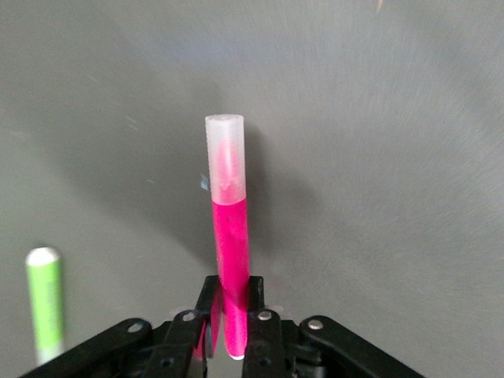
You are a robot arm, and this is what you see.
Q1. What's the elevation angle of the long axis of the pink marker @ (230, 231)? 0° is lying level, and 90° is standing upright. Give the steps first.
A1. Ends: upper (222, 114); lower (239, 359)
Axis, lower to upper (right, down, forward): [-0.03, -0.94, -0.35]
Up: [-0.26, 0.37, -0.89]
Result: 2°

